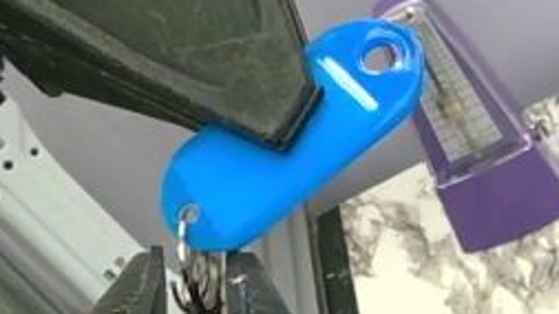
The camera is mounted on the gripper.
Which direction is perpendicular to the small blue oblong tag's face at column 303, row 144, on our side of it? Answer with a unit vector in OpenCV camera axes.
x=-0.24, y=-0.41, z=-0.88
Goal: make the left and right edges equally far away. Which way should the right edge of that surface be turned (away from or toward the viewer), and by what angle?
Turn it away from the viewer by 14°
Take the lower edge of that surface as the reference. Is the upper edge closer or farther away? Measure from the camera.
Farther away
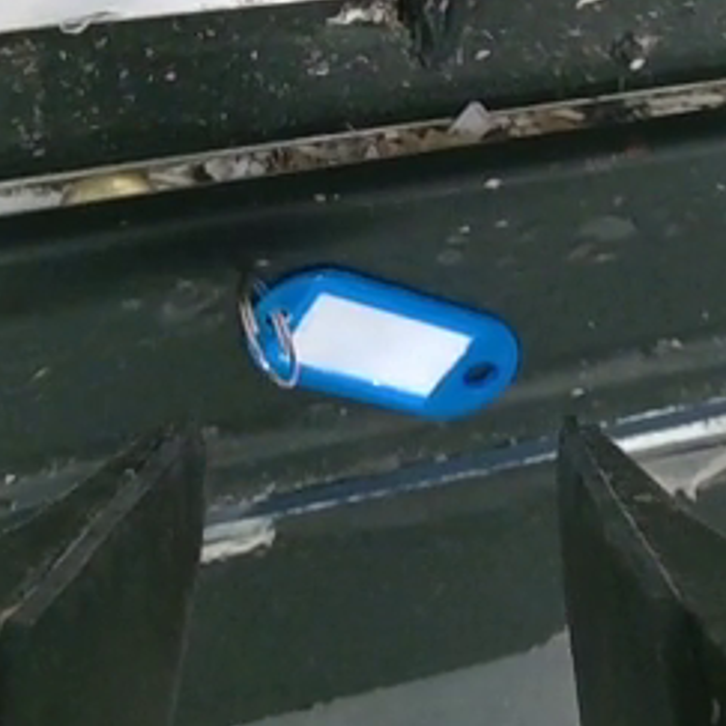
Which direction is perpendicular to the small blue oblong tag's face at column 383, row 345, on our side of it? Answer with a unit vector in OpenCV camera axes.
x=0.25, y=0.63, z=-0.74
